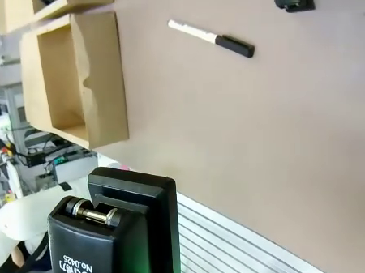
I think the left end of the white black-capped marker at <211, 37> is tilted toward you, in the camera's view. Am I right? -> no
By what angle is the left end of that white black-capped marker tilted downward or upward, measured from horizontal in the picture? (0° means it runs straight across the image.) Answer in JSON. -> {"direction": "up", "degrees": 19}
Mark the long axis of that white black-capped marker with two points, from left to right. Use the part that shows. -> <167, 23> and <253, 53>
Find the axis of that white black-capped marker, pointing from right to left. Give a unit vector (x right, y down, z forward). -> x=-0.62, y=-0.46, z=0.64
